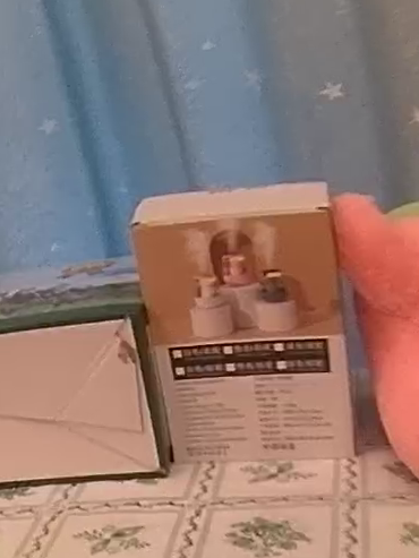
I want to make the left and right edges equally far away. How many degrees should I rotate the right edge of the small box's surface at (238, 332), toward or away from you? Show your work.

Normal (right, down, forward): [-0.11, 0.23, -0.97]
Result: turn it 5 degrees away from me

